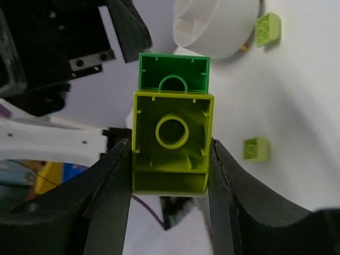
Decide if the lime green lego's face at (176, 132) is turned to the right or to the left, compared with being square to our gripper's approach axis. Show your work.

Normal (right, down, forward): x=0.06, y=0.21, z=-0.98
Fingers: x=0.04, y=-0.81, z=0.59
Result: Right

